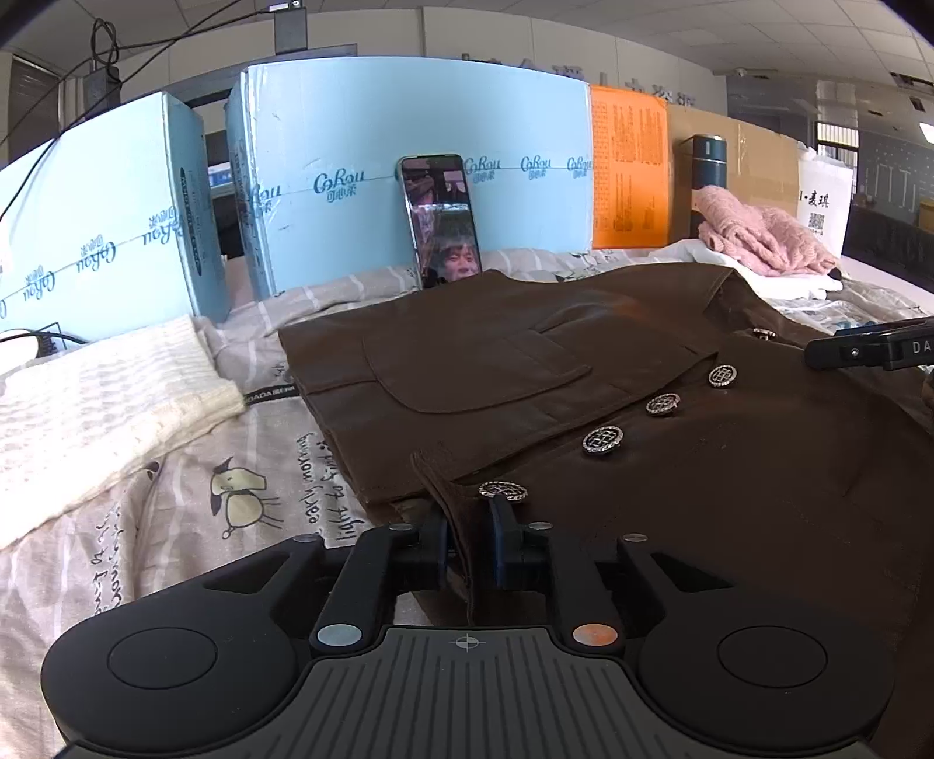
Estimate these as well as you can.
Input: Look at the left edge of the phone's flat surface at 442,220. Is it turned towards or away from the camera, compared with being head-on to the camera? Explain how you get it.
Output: Normal (right, down, forward): x=0.43, y=0.11, z=-0.90
Result: towards
